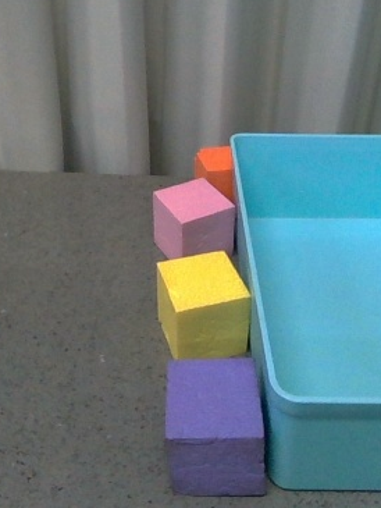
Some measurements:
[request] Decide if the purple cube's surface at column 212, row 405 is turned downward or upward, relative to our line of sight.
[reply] up
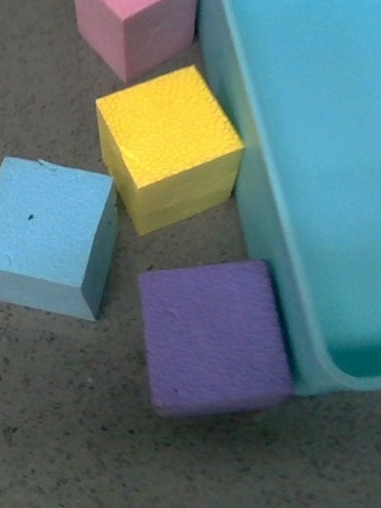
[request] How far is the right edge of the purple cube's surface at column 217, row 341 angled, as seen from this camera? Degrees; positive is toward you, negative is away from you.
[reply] -4
